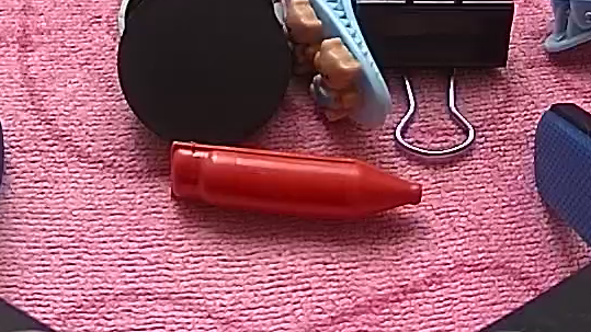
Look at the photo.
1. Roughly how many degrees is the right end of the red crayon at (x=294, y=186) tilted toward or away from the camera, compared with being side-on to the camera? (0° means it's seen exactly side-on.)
toward by 3°
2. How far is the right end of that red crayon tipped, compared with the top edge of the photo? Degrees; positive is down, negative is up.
5
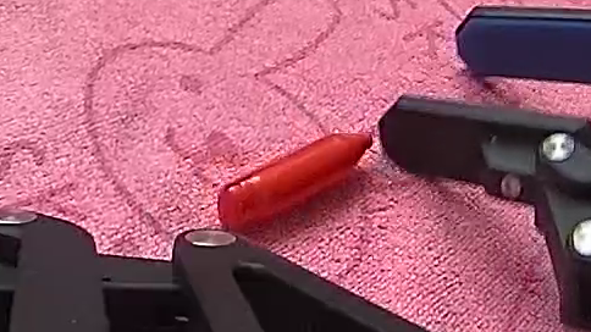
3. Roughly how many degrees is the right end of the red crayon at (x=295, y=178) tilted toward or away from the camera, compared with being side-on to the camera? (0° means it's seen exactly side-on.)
away by 37°
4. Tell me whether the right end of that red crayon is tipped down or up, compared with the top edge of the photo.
up
